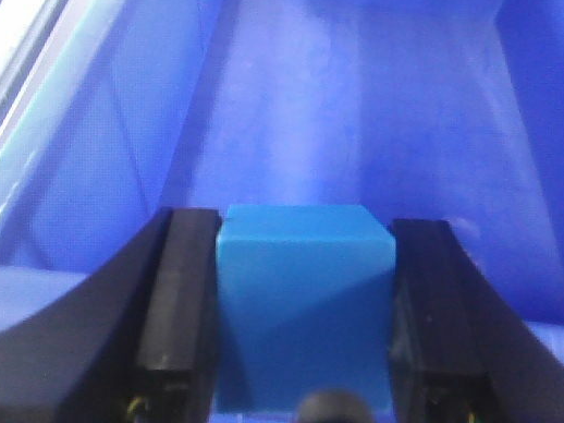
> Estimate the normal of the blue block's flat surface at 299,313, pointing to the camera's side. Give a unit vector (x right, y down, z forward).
[-0.01, 0.29, -0.96]
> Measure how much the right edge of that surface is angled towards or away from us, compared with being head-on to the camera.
Away by 2 deg.
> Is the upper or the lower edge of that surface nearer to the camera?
Upper.
